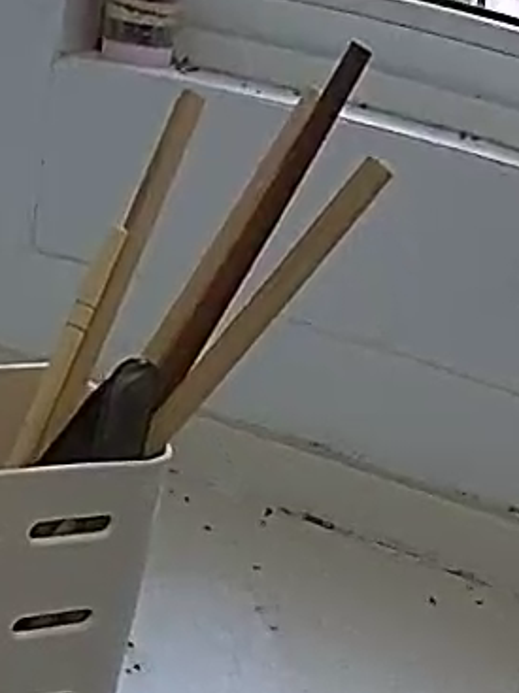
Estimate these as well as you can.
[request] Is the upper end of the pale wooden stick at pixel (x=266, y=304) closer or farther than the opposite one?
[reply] closer
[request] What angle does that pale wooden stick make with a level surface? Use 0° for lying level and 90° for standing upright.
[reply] 63°
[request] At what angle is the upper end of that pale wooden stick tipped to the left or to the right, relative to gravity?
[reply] to the right by 27°
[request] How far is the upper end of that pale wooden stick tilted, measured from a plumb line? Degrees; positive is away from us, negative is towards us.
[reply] -1
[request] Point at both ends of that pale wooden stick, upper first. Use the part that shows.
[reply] (x=382, y=164) and (x=147, y=444)
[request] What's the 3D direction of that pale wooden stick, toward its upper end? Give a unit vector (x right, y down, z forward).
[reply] x=0.63, y=-0.72, z=-0.28
